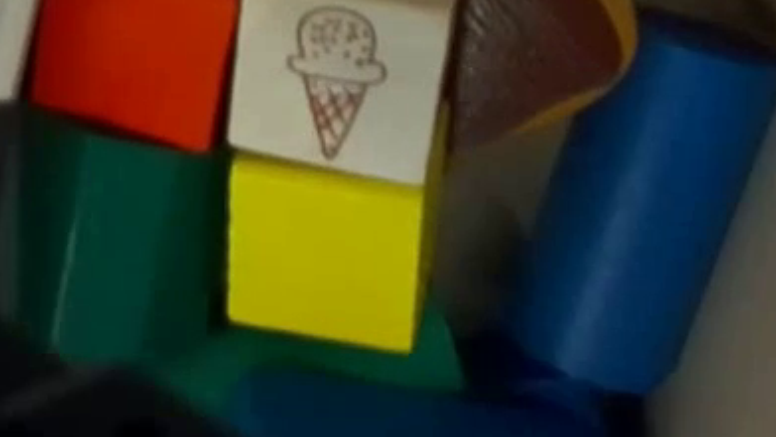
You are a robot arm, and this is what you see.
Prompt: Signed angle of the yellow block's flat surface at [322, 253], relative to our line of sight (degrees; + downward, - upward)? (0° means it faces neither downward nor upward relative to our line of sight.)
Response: 34

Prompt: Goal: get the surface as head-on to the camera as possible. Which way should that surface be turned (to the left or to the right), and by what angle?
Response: turn it 5 deg right

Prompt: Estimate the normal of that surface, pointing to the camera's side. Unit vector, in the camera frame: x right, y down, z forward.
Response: (-0.03, 0.53, -0.85)

